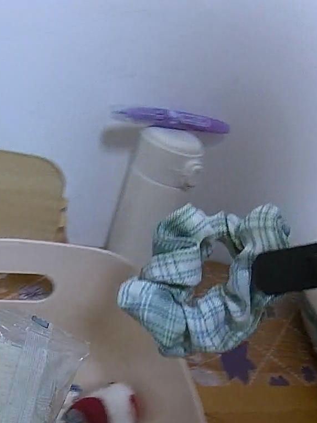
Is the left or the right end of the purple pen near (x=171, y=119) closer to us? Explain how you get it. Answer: Ends: right (x=229, y=128); left (x=112, y=113)
Axis, left to right (right, down, forward): x=0.85, y=-0.02, z=0.53
Result: left
